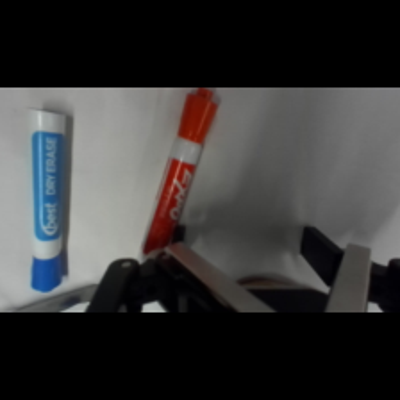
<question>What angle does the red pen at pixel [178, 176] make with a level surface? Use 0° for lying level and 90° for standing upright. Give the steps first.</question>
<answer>Ends: upper [206, 89]; lower [152, 258]
Axis, lower to upper (right, down, forward): x=0.32, y=-0.93, z=-0.19
Up: x=0.01, y=0.25, z=-0.97
Result: 2 deg</answer>
